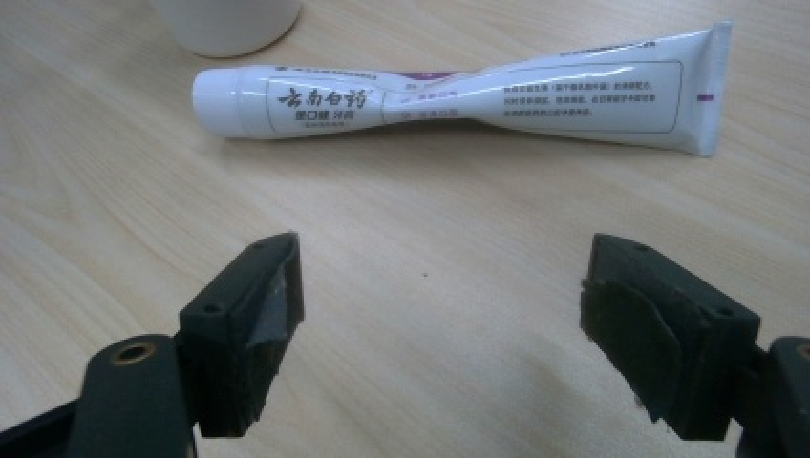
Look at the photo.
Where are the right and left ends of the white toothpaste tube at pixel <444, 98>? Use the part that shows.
<726, 91> and <193, 105>
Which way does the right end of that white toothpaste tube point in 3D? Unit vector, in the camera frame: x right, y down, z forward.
x=1.00, y=0.00, z=-0.08
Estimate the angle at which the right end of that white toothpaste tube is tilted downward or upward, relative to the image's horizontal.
1 deg up
